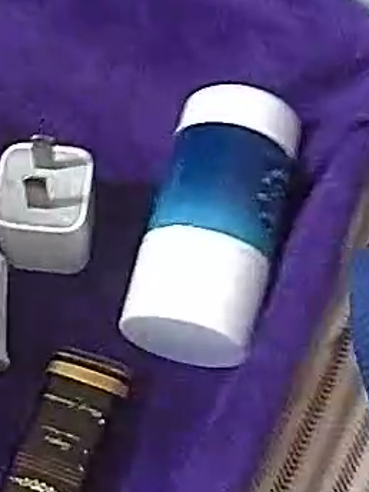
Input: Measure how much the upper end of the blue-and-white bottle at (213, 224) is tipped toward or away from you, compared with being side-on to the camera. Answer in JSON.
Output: {"direction": "away", "degrees": 28}
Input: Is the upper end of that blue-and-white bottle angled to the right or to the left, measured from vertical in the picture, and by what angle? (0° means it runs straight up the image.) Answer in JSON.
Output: {"direction": "right", "degrees": 17}
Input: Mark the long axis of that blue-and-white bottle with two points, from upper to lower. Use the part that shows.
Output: (254, 86) and (171, 362)
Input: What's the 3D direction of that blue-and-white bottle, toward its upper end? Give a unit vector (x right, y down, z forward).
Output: x=0.27, y=-0.86, z=0.43
